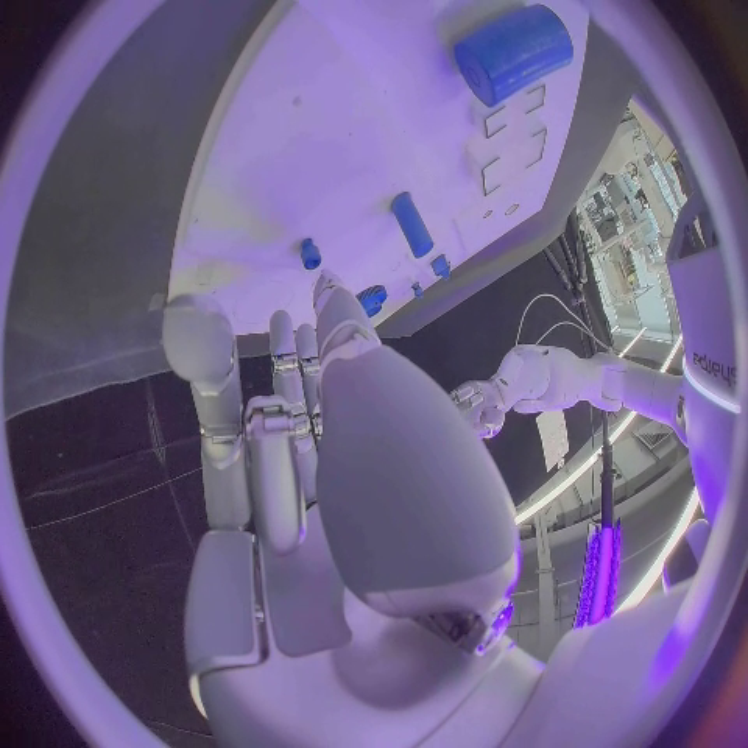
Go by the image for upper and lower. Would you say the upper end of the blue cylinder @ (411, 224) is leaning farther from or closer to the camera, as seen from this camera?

Farther.

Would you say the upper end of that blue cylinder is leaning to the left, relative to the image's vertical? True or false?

True.

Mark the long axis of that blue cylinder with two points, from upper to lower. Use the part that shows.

(397, 195) and (425, 253)

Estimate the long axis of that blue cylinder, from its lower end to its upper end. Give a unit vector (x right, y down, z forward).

[-0.33, -0.93, 0.18]

